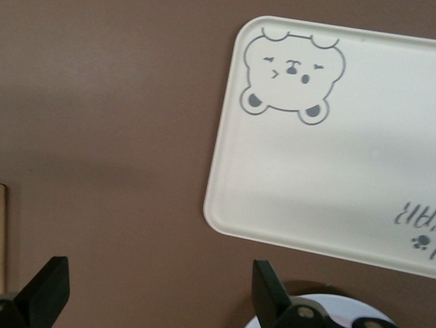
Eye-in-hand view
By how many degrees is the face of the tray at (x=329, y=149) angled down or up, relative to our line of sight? 8 degrees down
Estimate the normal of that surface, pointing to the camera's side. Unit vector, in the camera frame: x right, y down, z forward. (-0.02, 0.18, -0.98)
